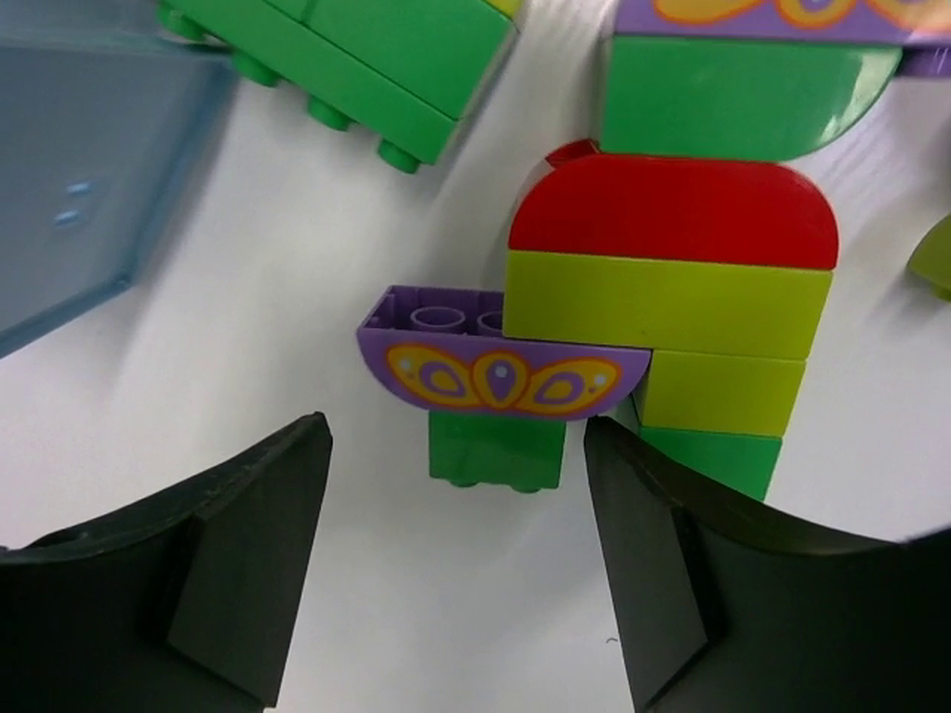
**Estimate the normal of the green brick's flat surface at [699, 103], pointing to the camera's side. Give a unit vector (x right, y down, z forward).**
[-0.07, 0.43, -0.90]

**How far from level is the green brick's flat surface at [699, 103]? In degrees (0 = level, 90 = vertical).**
2 deg.

